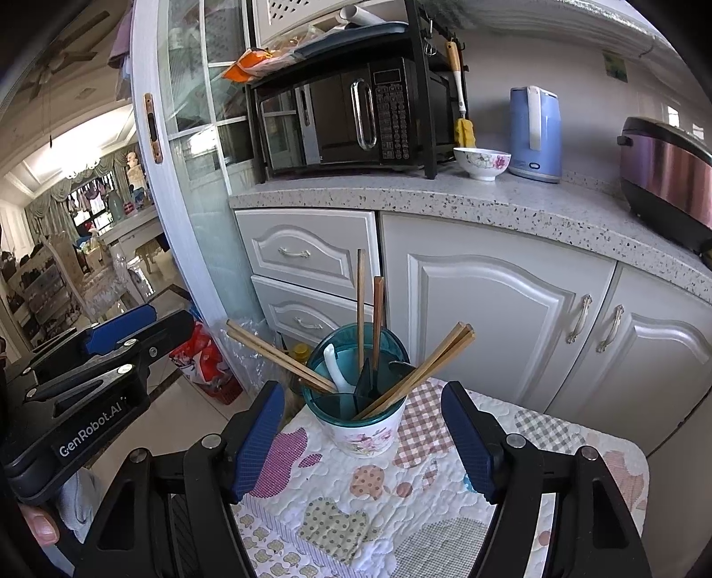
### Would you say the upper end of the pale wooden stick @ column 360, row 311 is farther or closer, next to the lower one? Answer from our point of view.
closer

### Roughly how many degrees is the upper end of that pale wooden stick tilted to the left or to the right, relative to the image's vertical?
0°

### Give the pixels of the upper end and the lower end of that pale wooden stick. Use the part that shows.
column 361, row 248 and column 360, row 374

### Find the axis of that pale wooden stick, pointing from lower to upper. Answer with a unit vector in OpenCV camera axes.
(0.00, -0.99, -0.11)

